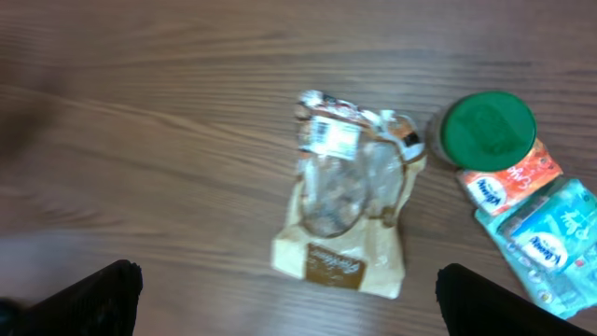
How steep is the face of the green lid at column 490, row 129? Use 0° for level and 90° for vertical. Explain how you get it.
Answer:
Normal (right, down, forward): [-0.26, 0.13, -0.96]
Up: [-0.24, 0.10, -0.97]
Result: 2 degrees.
